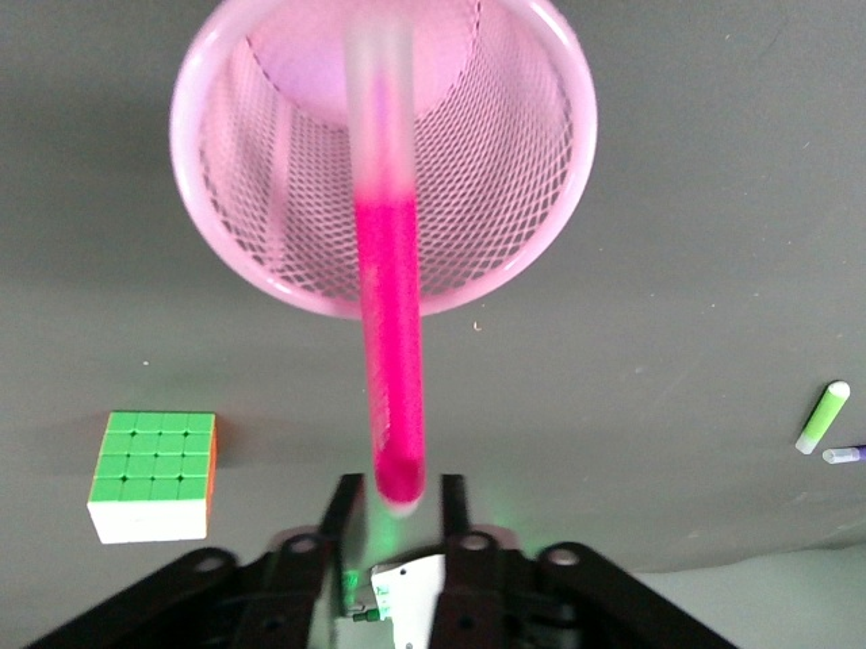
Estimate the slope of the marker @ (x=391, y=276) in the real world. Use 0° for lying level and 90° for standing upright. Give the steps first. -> Ends: upper (x=377, y=15); lower (x=404, y=514)
Axis, lower to upper (right, down, forward): (-0.02, -0.90, -0.43)
Up: (0.15, 0.75, -0.64)
Result: 24°
